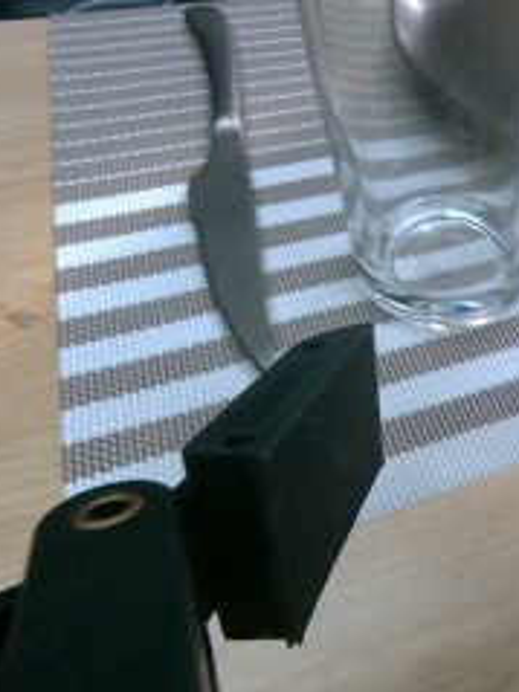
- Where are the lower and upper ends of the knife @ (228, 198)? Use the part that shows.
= (240, 369) and (216, 7)
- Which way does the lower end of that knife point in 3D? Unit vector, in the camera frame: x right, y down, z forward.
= [0.07, 0.76, -0.64]
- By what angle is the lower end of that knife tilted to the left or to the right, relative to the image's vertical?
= to the right by 4°
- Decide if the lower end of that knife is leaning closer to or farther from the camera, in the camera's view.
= closer to the camera
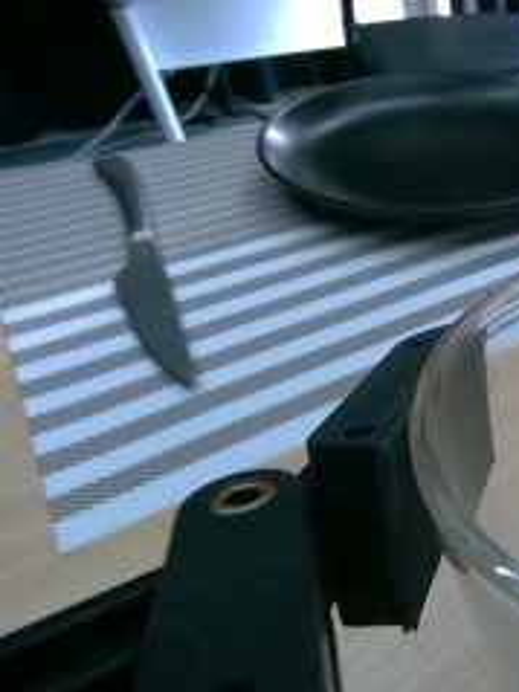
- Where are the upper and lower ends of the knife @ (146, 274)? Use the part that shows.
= (122, 154) and (169, 387)
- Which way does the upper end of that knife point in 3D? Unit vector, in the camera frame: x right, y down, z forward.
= [-0.19, -0.59, 0.78]
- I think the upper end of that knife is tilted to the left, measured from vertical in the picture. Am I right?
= yes
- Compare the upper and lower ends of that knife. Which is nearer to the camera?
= the lower end
